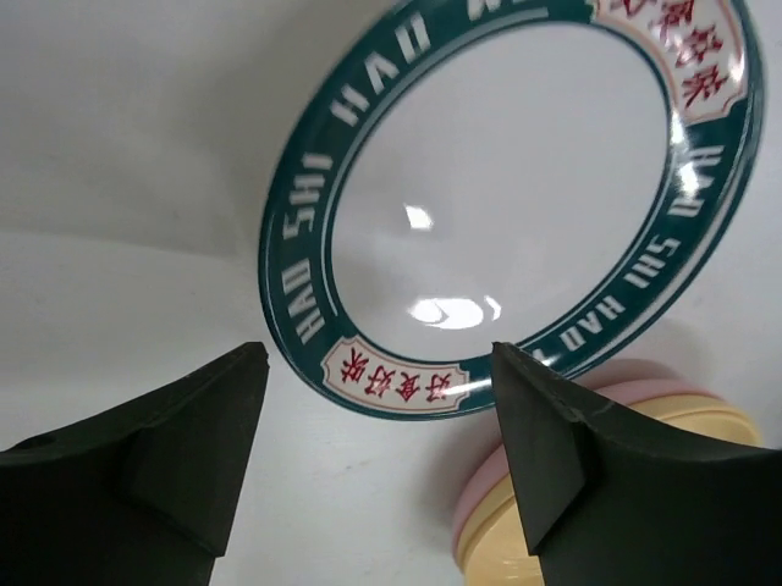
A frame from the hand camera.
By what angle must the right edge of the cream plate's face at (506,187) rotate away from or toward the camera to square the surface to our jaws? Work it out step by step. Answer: Normal (right, down, forward): x=0.28, y=0.56, z=-0.78
Line between the fingertips: x=1.00, y=-0.01, z=-0.01
Result: turn it 16° toward the camera
